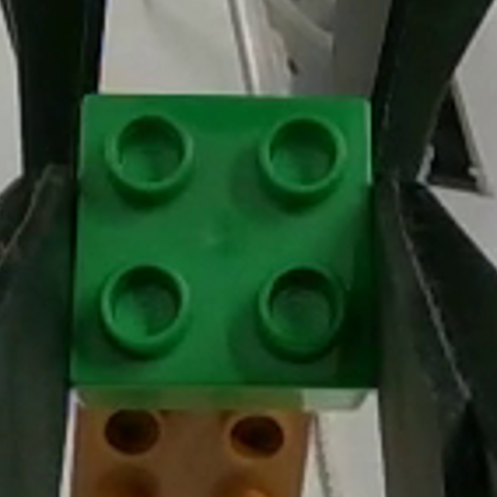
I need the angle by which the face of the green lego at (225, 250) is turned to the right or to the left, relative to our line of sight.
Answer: 1° to the left.
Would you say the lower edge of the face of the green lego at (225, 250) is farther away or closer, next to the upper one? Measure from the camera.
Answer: Closer.
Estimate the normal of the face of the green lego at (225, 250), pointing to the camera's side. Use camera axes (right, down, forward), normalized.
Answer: [0.00, -0.21, -0.98]
